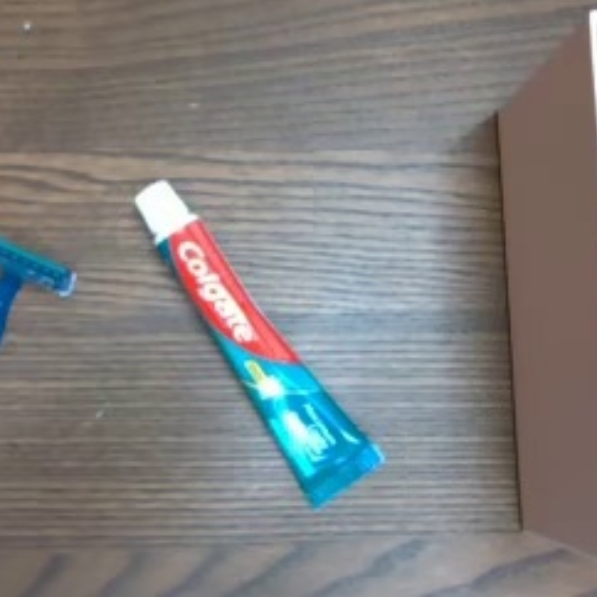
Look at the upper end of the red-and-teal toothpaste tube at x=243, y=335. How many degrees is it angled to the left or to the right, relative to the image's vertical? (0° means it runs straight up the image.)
34° left
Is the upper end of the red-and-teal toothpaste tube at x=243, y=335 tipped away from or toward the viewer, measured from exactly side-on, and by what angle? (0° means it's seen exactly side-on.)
3° toward
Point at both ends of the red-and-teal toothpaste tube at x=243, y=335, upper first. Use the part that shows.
x=145, y=188 and x=347, y=490
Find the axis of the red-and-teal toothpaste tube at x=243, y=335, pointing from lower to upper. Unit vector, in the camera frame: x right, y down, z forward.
[-0.56, -0.82, -0.05]
